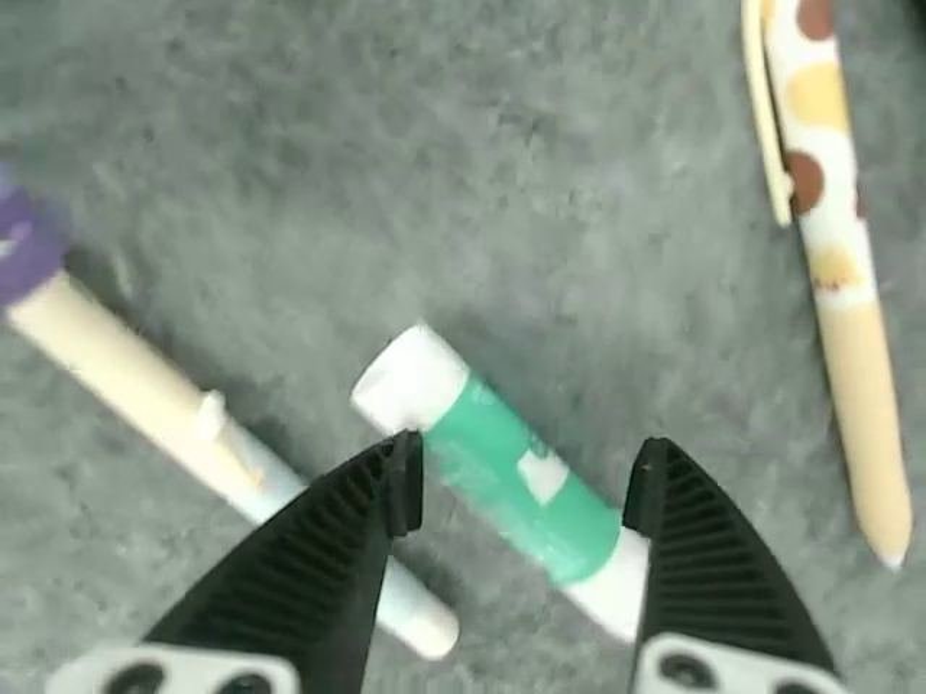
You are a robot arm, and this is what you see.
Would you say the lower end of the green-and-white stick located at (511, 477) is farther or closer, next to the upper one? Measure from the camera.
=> farther
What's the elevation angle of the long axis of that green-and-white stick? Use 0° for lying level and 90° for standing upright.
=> 5 deg
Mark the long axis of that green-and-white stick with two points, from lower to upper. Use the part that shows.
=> (650, 623) and (386, 347)
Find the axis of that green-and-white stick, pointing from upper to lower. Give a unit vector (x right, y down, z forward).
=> x=0.67, y=0.72, z=0.19
